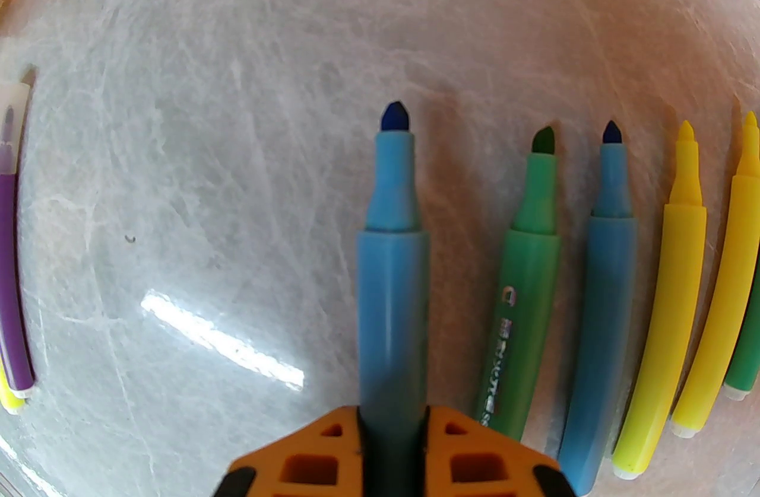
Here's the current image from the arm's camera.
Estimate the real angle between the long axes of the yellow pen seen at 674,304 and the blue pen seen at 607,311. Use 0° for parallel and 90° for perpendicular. 4 deg.
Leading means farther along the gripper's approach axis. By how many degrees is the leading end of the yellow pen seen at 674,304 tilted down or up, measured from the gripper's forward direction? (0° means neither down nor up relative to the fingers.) Up by 65 deg.
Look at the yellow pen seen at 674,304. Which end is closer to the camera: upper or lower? Upper.
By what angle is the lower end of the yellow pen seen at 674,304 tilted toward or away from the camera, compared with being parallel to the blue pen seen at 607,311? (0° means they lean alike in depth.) Toward by 3 deg.
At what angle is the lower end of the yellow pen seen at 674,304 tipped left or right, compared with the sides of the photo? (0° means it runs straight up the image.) Left by 10 deg.
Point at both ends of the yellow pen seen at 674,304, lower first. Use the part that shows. 622,478 and 683,121
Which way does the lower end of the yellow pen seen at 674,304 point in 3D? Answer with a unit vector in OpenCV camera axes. x=-0.05, y=0.99, z=0.12
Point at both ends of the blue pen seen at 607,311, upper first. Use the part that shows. 609,121 and 568,494
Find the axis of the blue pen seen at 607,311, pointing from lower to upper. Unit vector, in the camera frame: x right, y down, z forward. x=-0.02, y=-0.99, z=-0.12
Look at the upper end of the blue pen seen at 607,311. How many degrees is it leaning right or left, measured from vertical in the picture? Right by 6 deg.
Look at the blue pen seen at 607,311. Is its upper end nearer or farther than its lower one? Nearer.
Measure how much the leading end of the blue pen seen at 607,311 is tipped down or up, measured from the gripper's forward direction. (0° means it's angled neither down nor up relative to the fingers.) Up by 65 deg.
